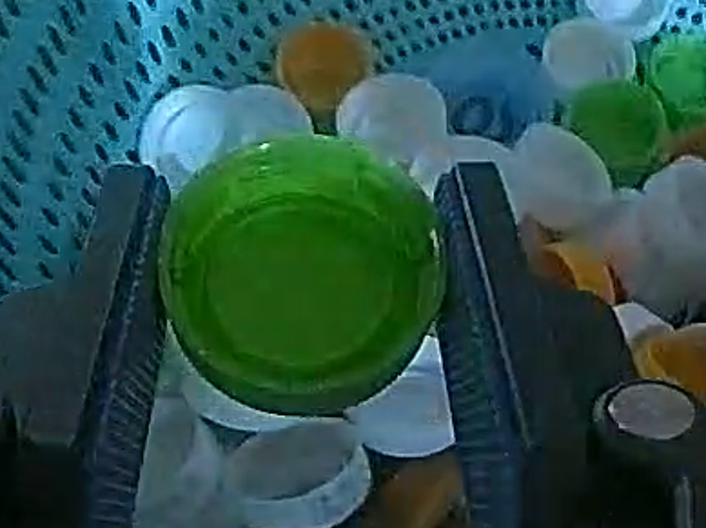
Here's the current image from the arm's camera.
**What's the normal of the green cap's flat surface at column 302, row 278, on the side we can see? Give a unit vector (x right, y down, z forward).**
(0.05, 0.02, -1.00)

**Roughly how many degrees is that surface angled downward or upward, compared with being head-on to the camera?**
Down by 2°

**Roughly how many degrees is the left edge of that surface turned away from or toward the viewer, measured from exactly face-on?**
0°

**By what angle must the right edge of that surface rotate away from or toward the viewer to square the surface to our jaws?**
Turn it away from the viewer by 1°

